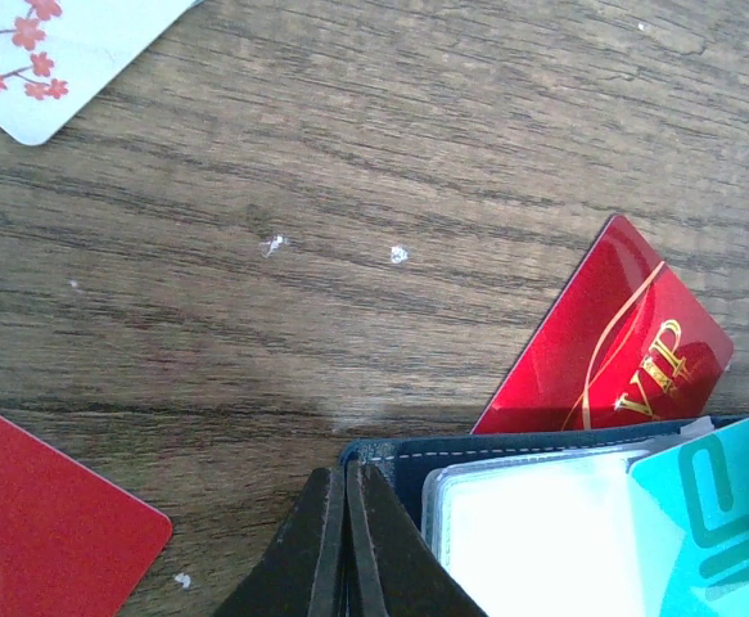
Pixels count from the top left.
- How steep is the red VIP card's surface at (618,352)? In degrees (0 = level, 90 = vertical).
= 0°.
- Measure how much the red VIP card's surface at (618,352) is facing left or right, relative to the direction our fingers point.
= 21° right.
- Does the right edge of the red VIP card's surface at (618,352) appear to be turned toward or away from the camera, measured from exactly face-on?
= Away.
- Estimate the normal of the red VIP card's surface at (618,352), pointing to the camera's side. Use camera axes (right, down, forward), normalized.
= [0.38, -0.03, -0.92]
